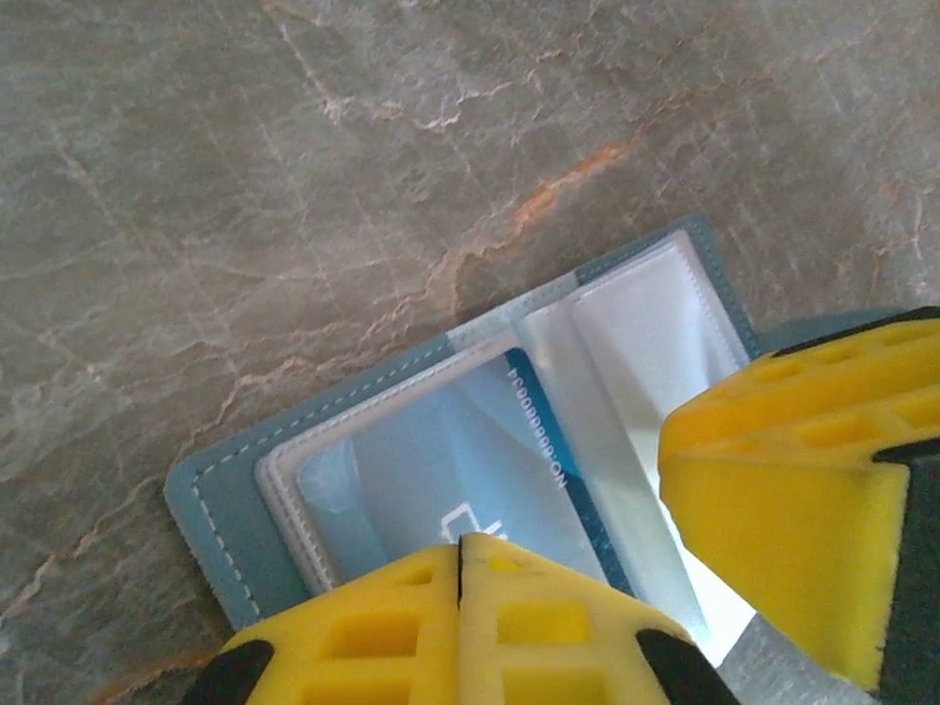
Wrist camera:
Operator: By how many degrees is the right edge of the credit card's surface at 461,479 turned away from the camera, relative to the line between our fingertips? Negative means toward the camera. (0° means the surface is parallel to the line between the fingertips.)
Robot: 31
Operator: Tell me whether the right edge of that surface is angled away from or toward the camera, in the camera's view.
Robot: Away.
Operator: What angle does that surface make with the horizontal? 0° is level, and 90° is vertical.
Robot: 2 degrees.
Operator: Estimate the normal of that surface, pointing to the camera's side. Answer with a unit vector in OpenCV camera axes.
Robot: (0.49, -0.22, -0.84)
